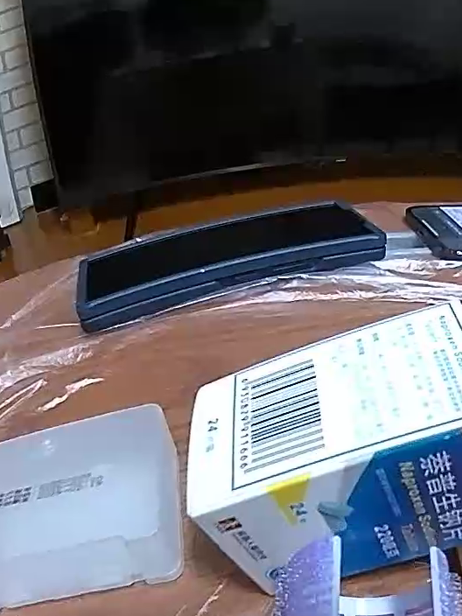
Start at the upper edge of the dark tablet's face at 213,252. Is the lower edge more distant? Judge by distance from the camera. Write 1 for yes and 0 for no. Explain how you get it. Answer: Normal (right, down, forward): (-0.14, -0.85, -0.50)
Result: 0
